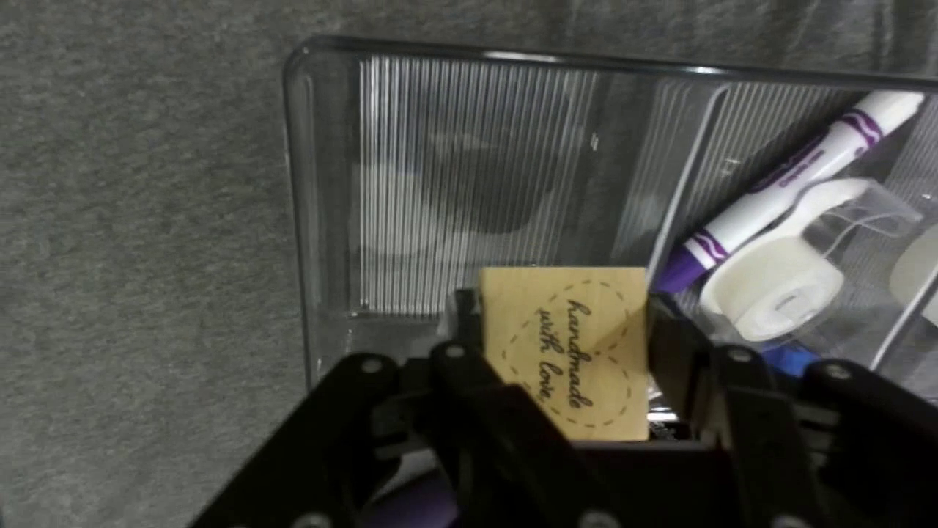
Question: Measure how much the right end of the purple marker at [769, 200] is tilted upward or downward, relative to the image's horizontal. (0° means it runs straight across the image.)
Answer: up by 38°

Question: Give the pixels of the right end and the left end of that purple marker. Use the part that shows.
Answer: [914, 87] and [655, 289]

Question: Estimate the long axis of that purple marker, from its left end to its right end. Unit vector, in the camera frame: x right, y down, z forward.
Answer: (0.72, -0.64, -0.26)

